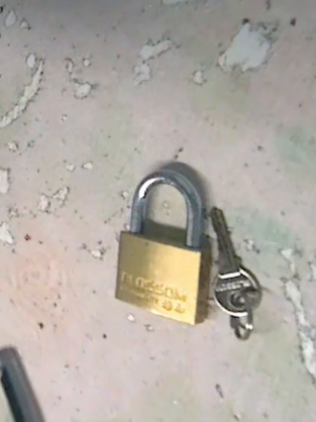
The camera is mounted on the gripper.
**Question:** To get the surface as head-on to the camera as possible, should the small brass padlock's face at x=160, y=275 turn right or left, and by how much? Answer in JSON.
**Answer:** {"turn": "right", "degrees": 31}

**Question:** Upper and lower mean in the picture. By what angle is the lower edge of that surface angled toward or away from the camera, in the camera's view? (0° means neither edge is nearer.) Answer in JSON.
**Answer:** {"direction": "away", "degrees": 4}

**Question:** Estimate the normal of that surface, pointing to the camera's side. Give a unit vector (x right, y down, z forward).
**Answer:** (-0.51, 0.01, -0.86)

